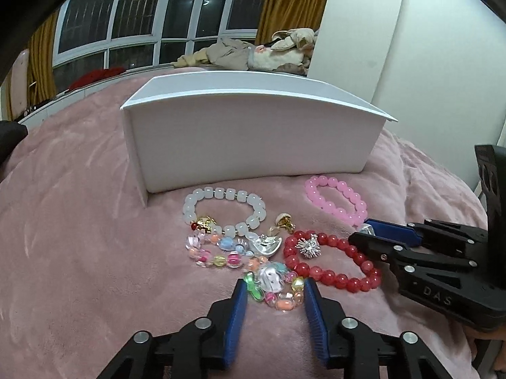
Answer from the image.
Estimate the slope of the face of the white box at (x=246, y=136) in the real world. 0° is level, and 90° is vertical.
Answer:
79°.
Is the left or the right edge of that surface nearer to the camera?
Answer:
Left.
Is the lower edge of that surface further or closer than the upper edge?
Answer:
Further.
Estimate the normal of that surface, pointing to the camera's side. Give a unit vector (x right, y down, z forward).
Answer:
x=0.29, y=0.67, z=-0.69
